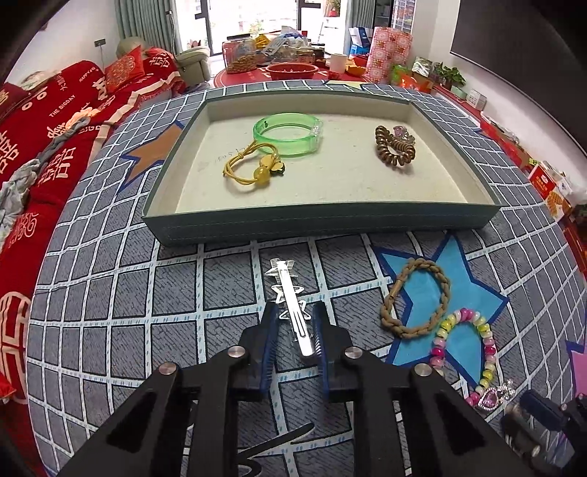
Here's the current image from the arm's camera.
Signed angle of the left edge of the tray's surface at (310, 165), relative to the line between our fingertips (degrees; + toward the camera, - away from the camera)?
0
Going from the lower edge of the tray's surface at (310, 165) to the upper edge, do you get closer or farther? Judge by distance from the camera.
Farther.
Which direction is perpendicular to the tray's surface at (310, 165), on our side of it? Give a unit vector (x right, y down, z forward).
x=0.00, y=-0.56, z=-0.83
